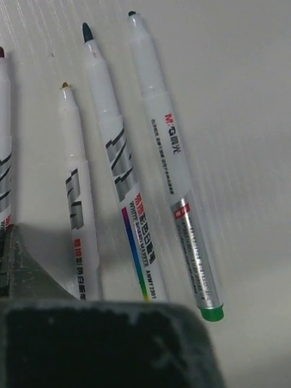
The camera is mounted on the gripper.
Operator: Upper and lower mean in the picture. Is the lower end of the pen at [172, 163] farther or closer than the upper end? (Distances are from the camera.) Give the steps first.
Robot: Ends: lower [213, 320]; upper [131, 11]
Axis, upper to lower (right, down, forward): [0.25, 0.92, 0.30]
Result: Farther
